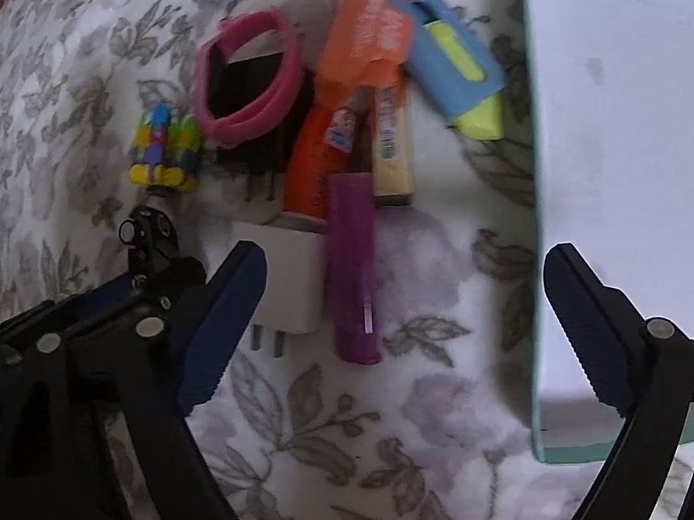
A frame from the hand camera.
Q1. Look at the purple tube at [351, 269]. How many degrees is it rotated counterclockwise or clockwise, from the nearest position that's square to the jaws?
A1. 1° counterclockwise.

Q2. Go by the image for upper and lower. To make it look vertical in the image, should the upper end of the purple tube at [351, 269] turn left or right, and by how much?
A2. Turn it 1° right.

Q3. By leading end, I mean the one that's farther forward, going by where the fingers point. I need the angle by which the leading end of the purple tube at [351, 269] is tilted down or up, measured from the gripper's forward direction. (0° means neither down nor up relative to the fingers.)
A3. 66° up.

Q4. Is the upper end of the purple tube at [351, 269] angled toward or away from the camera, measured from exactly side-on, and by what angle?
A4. 10° toward the camera.

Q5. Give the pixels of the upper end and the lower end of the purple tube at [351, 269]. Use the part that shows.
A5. [349, 171] and [354, 366]

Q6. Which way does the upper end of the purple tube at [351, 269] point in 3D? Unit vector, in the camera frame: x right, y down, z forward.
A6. [-0.01, -0.99, -0.15]

